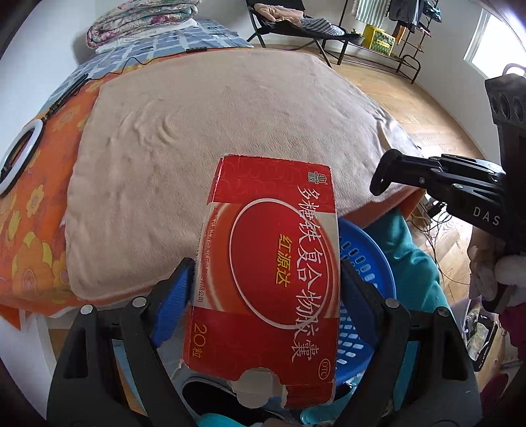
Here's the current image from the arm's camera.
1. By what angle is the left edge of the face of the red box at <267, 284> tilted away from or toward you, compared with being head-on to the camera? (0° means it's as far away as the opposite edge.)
Toward by 3 degrees.
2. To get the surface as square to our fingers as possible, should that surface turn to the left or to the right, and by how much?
Turn it left by 2 degrees.
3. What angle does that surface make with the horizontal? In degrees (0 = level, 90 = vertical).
6 degrees.
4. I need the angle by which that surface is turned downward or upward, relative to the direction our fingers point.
Up by 45 degrees.
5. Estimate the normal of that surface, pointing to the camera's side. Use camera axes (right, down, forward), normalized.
[0.03, -0.46, -0.89]
